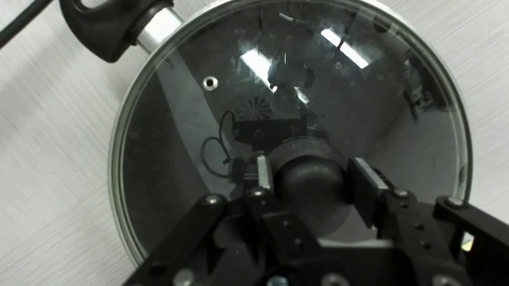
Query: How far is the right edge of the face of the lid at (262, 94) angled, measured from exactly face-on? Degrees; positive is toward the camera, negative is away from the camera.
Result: -3
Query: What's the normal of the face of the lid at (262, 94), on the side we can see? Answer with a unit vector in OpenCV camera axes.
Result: (0.02, 0.17, -0.98)
